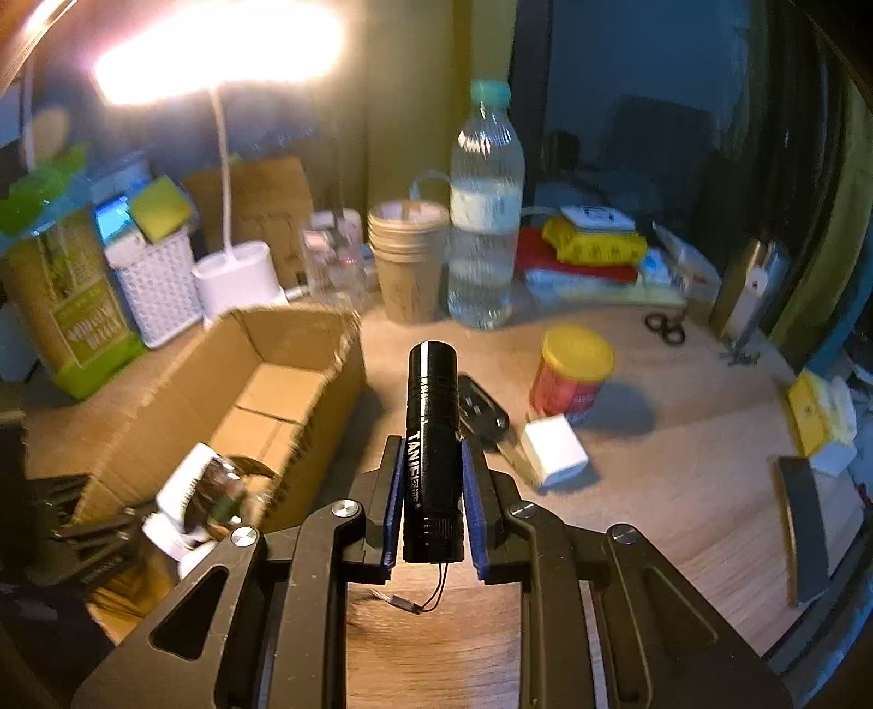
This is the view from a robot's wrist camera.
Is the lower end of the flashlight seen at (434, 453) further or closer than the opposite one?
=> closer
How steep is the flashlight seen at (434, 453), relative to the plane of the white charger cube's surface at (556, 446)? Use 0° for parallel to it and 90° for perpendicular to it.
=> 9 deg
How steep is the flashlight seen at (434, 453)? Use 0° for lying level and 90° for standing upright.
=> 9 deg
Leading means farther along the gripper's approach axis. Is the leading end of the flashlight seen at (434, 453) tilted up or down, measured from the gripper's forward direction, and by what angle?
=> 38 deg up
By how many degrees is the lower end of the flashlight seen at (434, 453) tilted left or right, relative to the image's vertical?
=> 2 deg left
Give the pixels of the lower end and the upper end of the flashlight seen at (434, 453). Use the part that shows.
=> (430, 563) and (437, 341)
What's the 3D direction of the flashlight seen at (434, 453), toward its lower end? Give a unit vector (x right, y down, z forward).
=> (-0.02, 0.80, -0.60)
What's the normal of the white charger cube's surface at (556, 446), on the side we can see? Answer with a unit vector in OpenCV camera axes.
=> (0.00, -0.72, -0.69)
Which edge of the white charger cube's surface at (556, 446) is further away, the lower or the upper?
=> the upper edge
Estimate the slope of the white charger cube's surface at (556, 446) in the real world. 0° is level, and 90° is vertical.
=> 2 deg
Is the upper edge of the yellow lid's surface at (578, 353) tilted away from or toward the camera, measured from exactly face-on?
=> away from the camera
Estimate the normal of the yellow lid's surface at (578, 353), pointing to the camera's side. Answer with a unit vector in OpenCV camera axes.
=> (-0.01, -0.70, -0.71)
